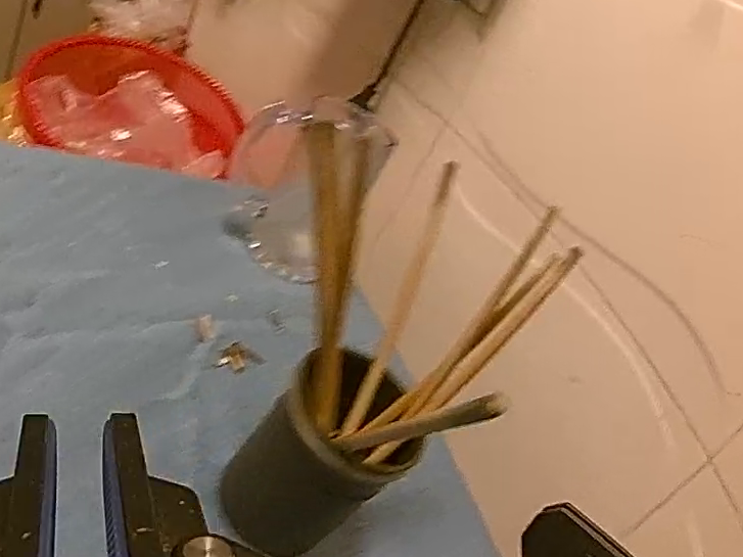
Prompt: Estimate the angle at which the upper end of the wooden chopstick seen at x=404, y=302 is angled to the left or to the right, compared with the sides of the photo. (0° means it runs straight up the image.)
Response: 21 degrees to the right

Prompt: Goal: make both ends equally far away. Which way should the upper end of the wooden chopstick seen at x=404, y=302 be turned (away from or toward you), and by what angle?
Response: Turn it 9 degrees toward me

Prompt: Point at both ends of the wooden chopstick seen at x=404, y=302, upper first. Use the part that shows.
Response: x=453, y=161 and x=345, y=438

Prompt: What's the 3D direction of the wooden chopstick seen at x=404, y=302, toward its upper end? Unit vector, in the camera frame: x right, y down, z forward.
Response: [0.38, -0.91, 0.16]

